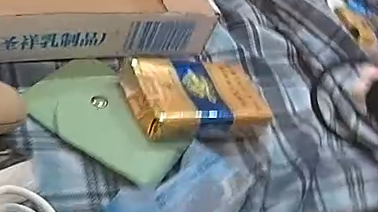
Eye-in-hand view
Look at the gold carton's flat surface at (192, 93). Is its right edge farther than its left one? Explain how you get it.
Normal (right, down, forward): (0.37, -0.70, -0.61)
Result: yes
